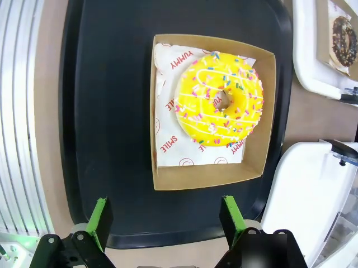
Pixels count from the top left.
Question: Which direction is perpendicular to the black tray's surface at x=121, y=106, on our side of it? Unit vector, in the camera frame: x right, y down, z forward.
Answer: [0.25, 0.23, -0.94]

